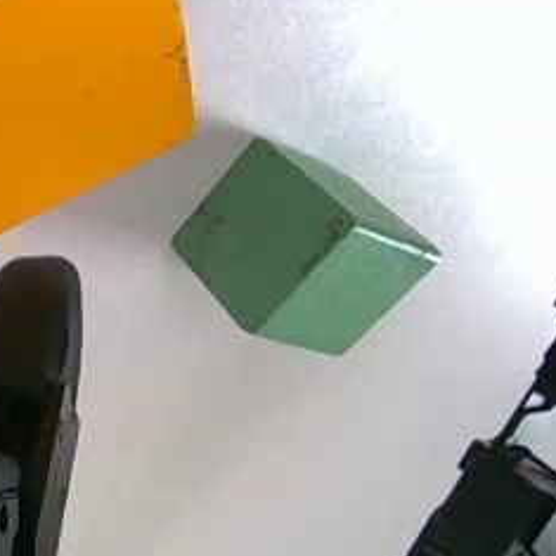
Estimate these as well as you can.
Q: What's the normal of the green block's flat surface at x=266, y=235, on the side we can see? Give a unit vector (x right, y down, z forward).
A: [-0.53, -0.16, -0.83]
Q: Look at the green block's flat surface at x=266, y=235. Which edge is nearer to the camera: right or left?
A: the right edge
